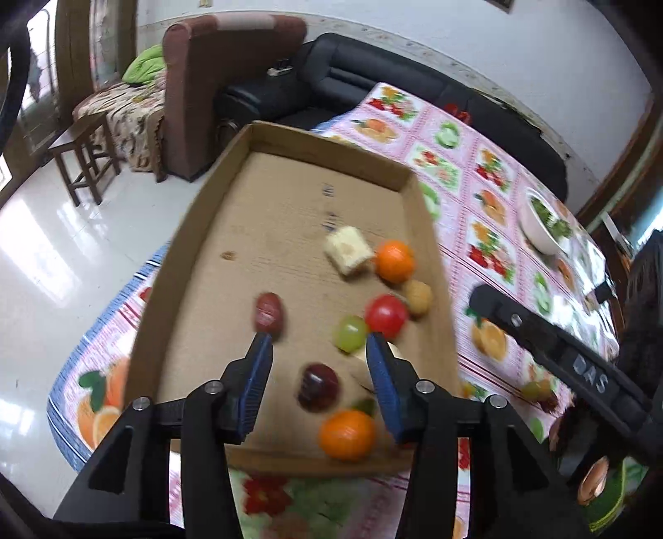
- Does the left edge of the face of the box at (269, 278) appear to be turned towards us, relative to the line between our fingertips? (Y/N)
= Y
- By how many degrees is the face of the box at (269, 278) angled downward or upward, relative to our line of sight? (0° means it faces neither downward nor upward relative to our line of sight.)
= 29° upward
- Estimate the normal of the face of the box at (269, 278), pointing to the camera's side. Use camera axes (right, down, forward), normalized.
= (0.28, -0.52, -0.81)
